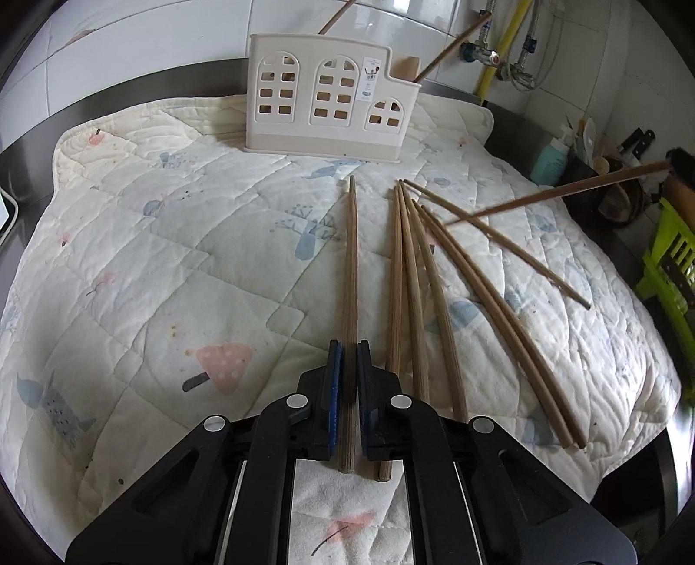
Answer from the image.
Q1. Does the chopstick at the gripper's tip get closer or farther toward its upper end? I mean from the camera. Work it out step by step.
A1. Ends: upper x=352, y=175; lower x=347, y=472
Axis, lower to upper (right, down, forward): (0.02, -0.74, 0.68)
Result: farther

